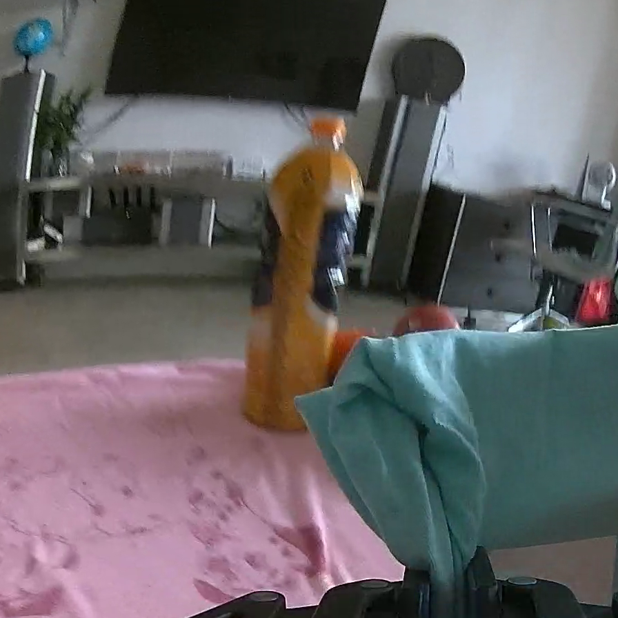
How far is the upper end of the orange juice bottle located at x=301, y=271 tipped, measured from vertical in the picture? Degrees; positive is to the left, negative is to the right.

-9

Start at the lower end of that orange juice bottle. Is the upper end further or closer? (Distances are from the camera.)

Closer.

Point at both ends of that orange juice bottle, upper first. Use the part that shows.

x=333, y=117 and x=281, y=429

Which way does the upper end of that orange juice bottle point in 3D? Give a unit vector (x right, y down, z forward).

[0.14, -0.96, -0.25]

